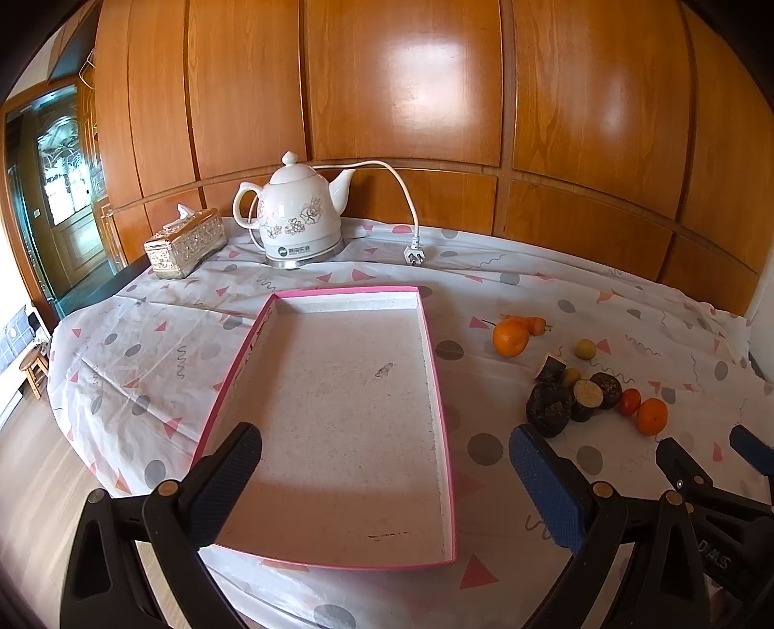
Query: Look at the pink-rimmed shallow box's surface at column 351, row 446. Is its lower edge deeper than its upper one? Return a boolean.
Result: false
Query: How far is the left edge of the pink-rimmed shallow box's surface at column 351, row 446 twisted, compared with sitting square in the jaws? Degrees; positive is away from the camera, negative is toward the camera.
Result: 3
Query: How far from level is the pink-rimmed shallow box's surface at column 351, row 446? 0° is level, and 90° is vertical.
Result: 1°
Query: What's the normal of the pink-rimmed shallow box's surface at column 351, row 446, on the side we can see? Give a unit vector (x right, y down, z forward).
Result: [-0.03, -0.81, -0.58]
